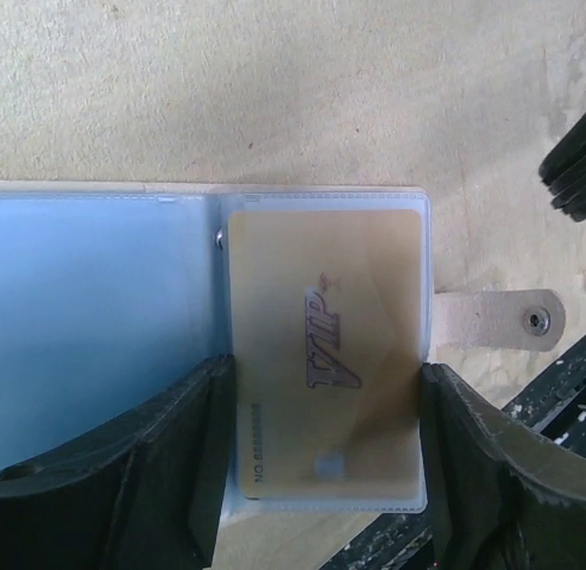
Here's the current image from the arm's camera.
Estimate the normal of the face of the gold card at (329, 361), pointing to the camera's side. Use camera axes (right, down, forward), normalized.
[-0.13, 0.08, -0.99]
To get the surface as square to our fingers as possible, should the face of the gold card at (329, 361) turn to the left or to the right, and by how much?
Turn it 1 degree right
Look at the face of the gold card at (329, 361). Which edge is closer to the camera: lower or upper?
Upper
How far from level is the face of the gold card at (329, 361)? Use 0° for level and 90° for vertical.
35 degrees
